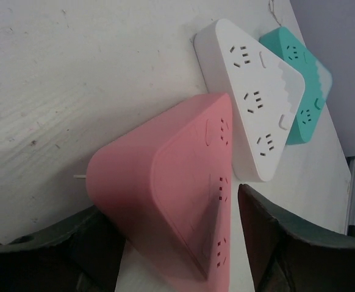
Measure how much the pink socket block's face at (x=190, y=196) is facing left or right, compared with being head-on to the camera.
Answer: right by 64 deg
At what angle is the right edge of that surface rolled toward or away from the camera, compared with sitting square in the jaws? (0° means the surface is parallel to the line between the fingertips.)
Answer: away by 65 deg
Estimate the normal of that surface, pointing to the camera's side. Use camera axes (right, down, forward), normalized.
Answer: [0.87, -0.05, -0.49]
